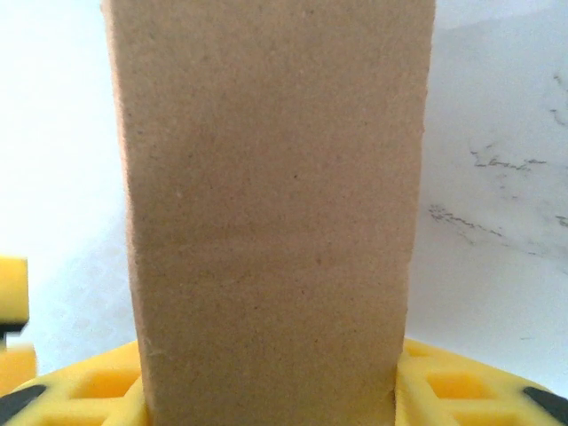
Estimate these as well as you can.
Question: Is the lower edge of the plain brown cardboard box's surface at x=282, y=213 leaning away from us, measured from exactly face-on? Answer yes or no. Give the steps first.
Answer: Normal (right, down, forward): x=0.18, y=0.21, z=-0.96
Result: Yes.

